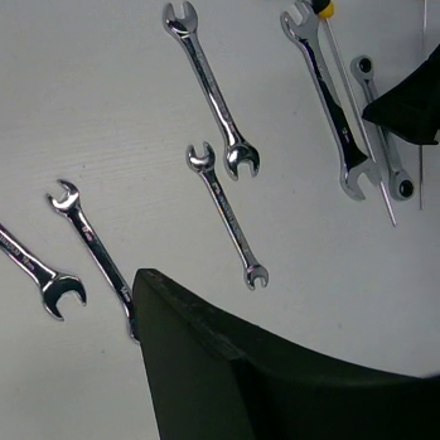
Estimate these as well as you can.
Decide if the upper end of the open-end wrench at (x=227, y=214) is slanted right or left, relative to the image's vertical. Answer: Left.
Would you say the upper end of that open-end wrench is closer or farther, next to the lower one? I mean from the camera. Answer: Closer.
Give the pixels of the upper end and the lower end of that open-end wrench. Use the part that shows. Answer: (x=193, y=143) and (x=262, y=287)
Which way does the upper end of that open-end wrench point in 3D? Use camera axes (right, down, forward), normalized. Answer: (-0.40, -0.88, -0.27)
